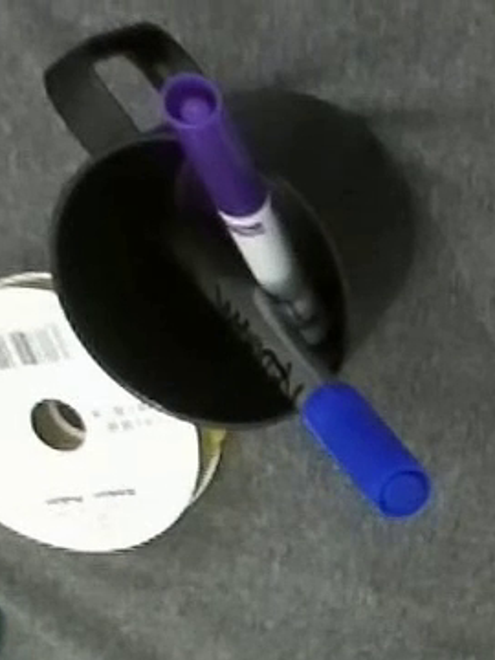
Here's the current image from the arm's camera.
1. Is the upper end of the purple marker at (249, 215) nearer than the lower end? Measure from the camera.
yes
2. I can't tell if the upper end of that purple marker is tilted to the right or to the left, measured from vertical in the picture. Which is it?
left
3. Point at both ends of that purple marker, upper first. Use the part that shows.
(173, 76) and (318, 343)
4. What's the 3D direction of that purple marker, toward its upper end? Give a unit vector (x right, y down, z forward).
(-0.26, -0.45, -0.85)
